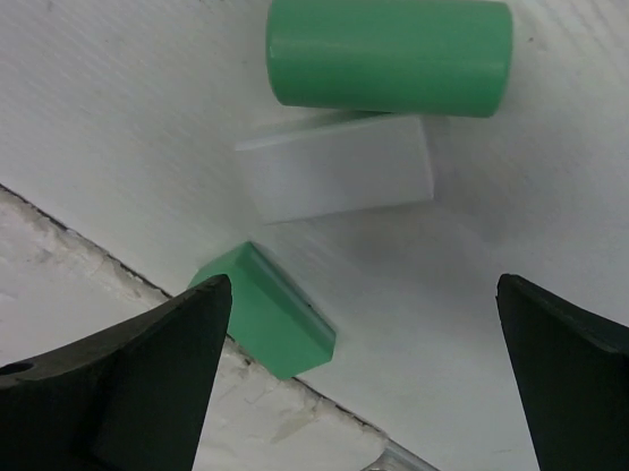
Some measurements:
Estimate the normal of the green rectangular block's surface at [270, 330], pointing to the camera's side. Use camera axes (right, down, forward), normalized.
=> [-0.13, 0.54, -0.83]
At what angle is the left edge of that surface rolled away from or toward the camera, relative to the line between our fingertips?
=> away from the camera by 1°
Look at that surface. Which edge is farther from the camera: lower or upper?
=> the lower edge
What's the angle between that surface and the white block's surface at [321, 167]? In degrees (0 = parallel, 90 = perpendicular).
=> 9°
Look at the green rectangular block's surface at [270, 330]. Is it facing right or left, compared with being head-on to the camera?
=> left
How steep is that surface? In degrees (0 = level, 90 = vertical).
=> 5°
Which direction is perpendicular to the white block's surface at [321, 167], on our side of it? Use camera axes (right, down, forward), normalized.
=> [-0.28, 0.54, -0.79]
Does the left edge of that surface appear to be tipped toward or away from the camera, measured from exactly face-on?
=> away from the camera
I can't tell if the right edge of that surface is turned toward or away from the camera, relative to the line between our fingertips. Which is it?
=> toward the camera
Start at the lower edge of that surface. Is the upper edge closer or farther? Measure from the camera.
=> closer
